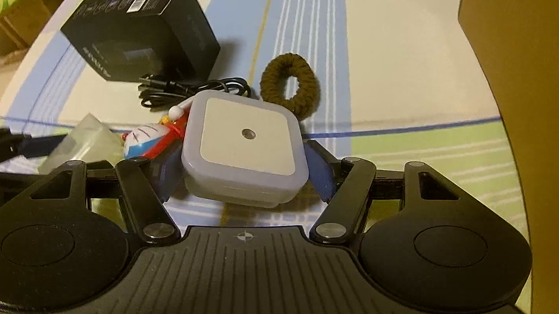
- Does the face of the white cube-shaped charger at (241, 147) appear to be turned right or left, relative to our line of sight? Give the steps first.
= Normal (right, down, forward): (0.31, -0.55, -0.78)
Result: Right
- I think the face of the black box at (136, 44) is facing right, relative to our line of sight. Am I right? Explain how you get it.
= Normal (right, down, forward): (-0.20, 0.90, -0.40)
Result: No
